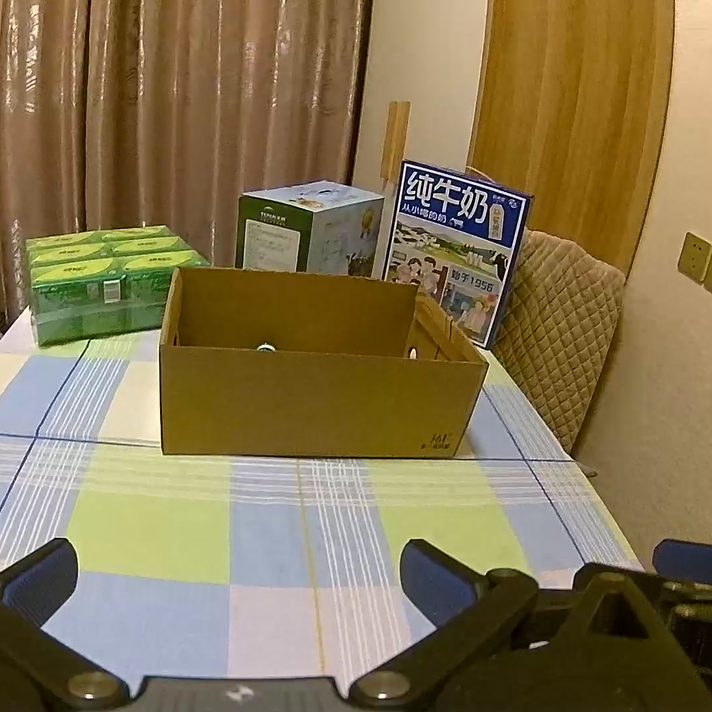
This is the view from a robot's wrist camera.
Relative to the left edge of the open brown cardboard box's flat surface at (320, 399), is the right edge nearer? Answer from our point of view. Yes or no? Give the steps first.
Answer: Normal (right, down, forward): (0.24, 0.52, -0.82)
Result: no
